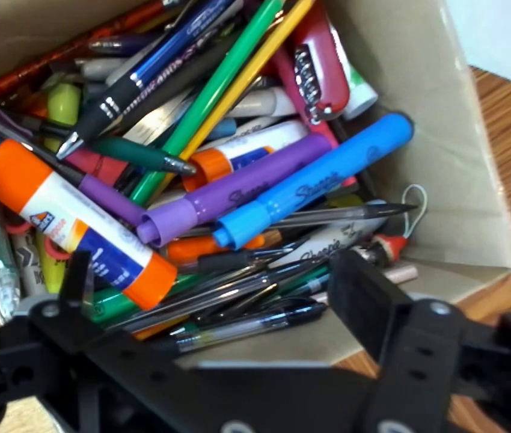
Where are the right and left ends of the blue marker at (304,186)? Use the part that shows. (410,121) and (215,241)
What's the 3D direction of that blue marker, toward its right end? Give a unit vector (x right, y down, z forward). [0.77, -0.50, 0.39]
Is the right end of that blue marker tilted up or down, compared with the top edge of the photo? Up
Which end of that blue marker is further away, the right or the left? Right
